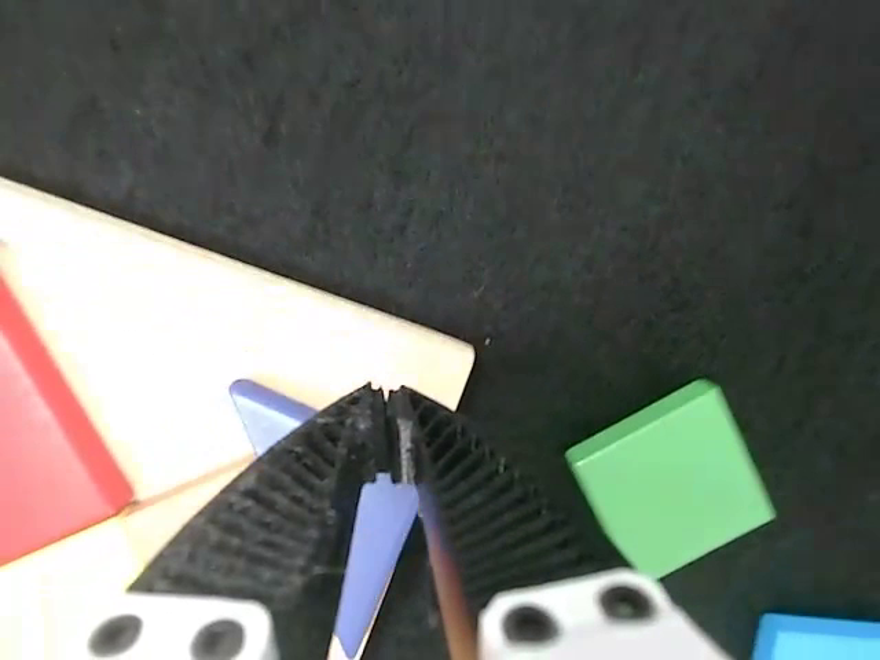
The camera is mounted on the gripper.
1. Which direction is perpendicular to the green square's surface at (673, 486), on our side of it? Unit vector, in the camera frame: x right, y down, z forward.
[0.06, 0.19, -0.98]
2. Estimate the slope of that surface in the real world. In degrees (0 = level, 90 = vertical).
1°
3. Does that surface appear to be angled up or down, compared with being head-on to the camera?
Down
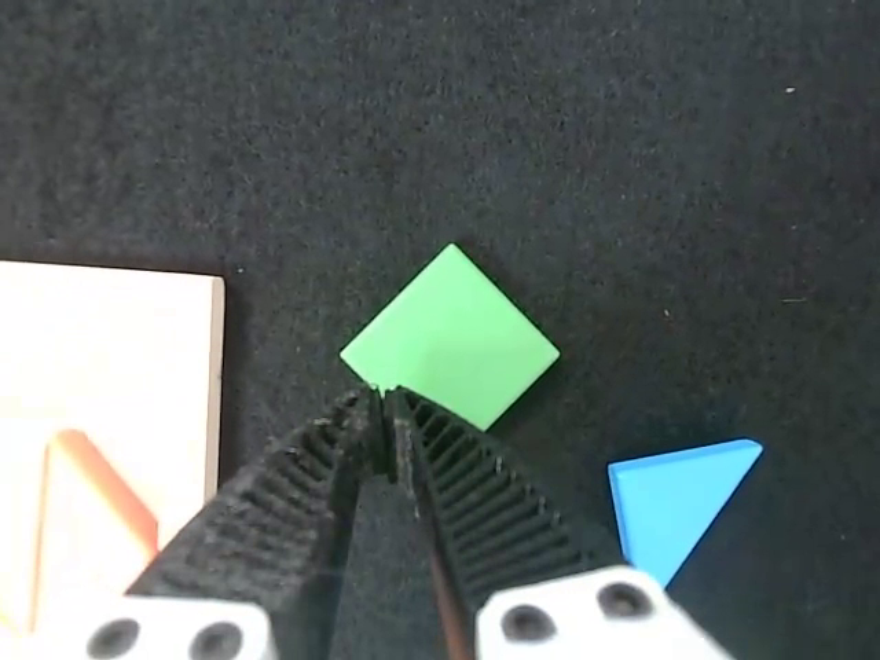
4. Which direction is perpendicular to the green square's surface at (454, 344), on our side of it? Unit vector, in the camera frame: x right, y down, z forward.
[0.06, 0.04, -1.00]
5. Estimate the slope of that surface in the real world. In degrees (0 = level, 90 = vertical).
2°
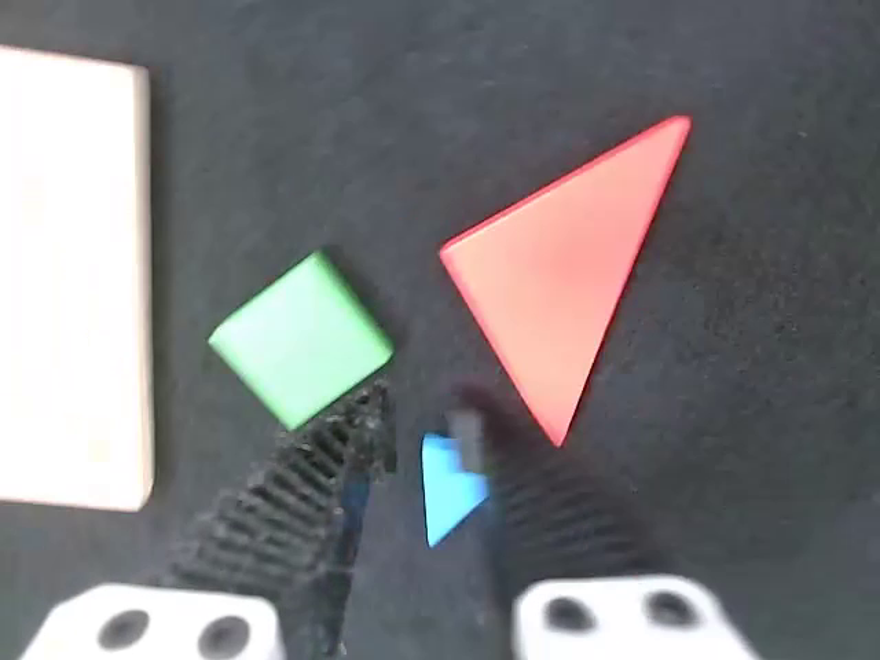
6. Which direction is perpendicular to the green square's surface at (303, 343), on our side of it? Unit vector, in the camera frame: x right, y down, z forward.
[0.07, 0.32, -0.94]
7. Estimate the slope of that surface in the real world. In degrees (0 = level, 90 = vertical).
2°
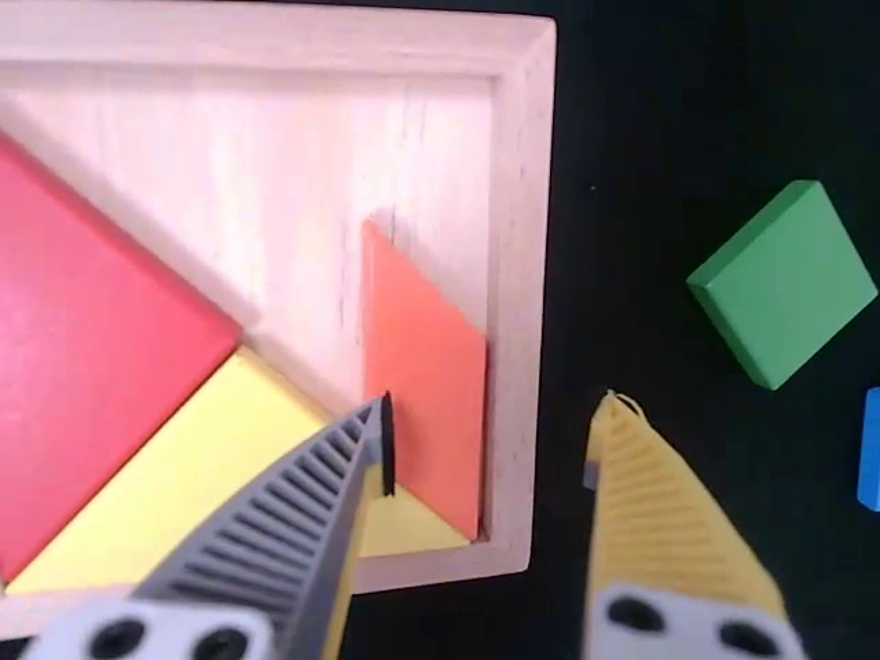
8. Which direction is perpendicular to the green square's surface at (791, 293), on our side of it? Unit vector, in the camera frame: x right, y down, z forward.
[0.24, 0.24, -0.94]
